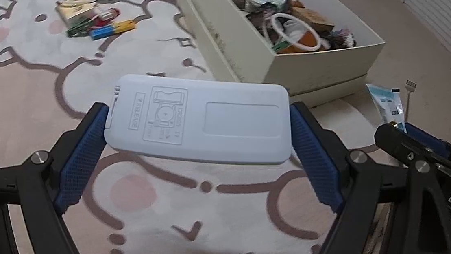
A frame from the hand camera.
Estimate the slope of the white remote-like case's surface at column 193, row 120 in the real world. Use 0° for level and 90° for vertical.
21°
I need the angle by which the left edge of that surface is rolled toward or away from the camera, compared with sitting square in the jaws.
Away from the camera by 1°
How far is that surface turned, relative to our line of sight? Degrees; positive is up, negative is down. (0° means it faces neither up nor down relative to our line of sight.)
16
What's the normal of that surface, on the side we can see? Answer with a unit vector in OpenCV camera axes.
(0.10, -0.24, -0.96)
